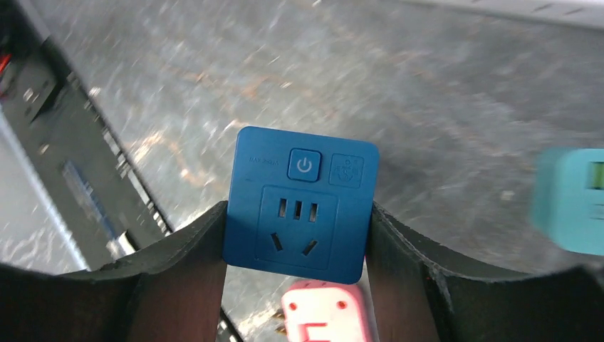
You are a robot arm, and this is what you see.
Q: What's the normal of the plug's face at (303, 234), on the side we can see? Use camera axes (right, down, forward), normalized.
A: x=-0.05, y=0.04, z=-1.00
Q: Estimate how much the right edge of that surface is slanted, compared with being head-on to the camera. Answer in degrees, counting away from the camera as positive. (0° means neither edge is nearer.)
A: -2
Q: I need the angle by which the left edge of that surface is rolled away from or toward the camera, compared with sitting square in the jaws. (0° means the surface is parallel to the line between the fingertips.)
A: 3° away from the camera.
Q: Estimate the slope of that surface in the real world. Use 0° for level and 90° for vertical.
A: 19°.
